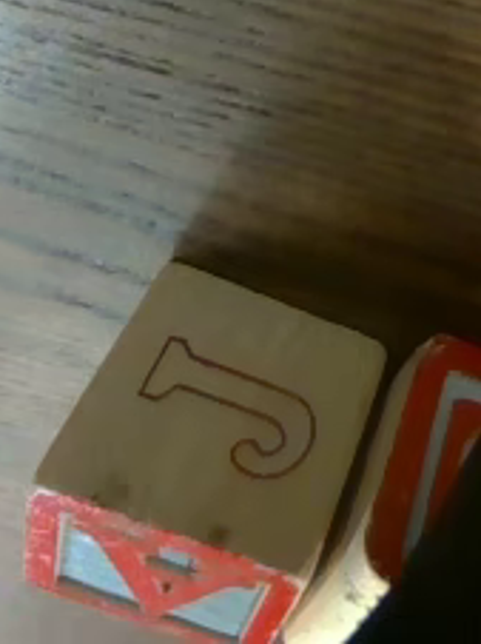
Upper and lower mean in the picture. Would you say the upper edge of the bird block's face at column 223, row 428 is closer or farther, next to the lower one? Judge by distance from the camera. farther
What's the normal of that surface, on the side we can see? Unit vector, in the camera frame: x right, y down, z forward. (0.08, -0.47, -0.88)
